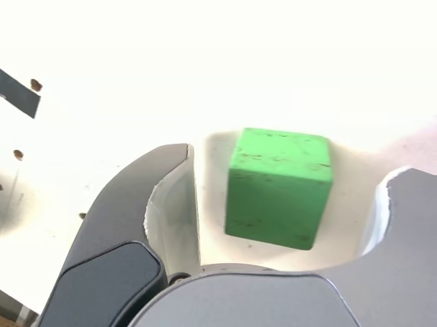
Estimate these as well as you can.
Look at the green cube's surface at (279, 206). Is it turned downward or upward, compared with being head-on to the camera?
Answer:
down
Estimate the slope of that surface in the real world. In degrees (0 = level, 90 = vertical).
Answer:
3°
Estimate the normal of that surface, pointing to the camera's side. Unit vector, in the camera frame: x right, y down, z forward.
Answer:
[-0.21, 0.45, -0.87]
